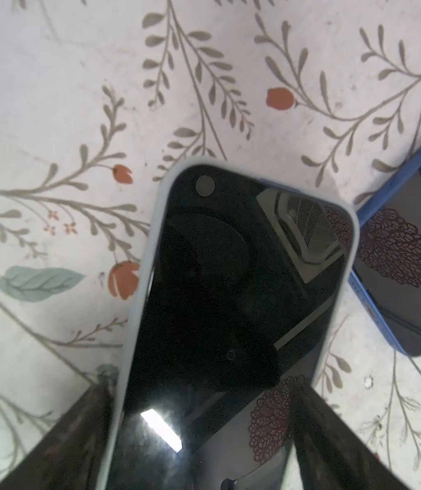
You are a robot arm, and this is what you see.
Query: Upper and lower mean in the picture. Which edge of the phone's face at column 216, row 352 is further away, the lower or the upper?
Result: Lower.
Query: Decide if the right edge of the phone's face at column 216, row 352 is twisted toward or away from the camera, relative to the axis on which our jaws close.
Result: Away.
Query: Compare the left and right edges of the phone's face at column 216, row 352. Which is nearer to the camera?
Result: Left.
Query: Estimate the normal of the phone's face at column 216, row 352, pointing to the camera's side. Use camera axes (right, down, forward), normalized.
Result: [0.27, 0.11, -0.96]
